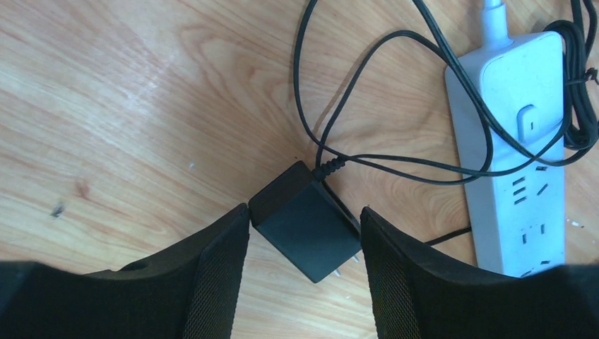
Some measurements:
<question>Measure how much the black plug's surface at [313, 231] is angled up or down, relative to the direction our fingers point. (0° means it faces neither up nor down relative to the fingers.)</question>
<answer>Up by 28°</answer>
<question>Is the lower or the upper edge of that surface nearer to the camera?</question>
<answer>The upper edge</answer>
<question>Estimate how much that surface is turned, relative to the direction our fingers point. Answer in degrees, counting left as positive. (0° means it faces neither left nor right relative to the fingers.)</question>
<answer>-14</answer>
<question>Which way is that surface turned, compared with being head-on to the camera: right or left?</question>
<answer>Right</answer>
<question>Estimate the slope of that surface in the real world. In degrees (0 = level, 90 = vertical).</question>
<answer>4°</answer>
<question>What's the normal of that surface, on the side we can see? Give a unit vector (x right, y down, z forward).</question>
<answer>x=0.19, y=0.35, z=-0.92</answer>
